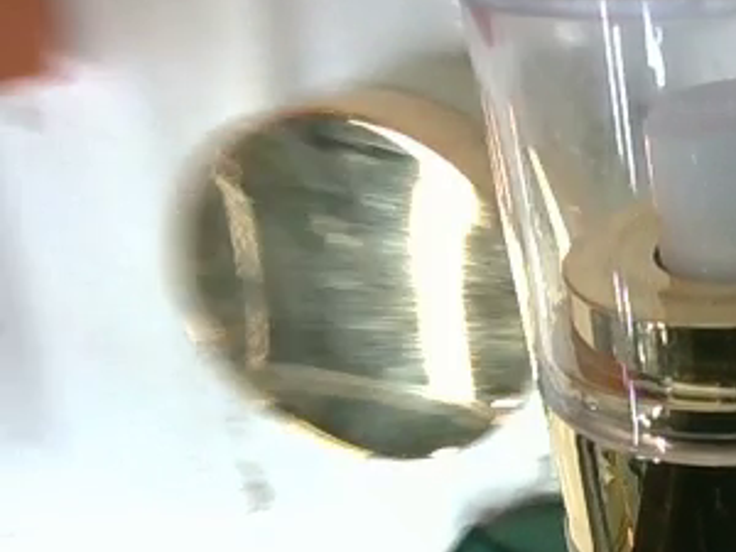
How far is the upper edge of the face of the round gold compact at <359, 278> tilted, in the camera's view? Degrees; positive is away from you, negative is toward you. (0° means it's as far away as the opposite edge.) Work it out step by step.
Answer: Normal (right, down, forward): (-0.41, 0.33, -0.85)
Result: -21
